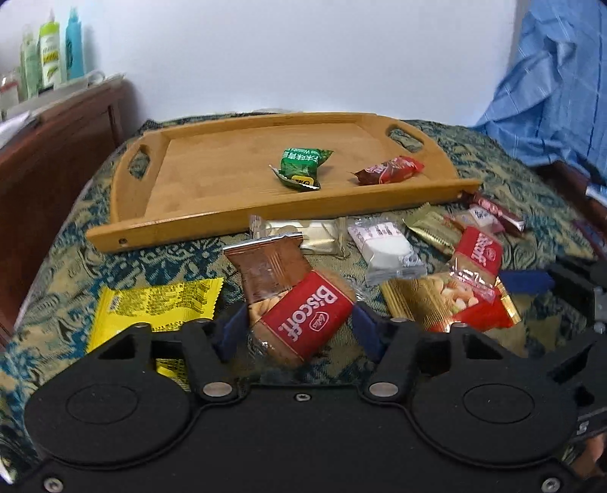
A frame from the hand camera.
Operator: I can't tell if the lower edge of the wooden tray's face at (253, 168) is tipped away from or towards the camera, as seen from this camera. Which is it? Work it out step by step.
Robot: Normal (right, down, forward): x=0.02, y=-0.76, z=-0.65
Result: towards the camera
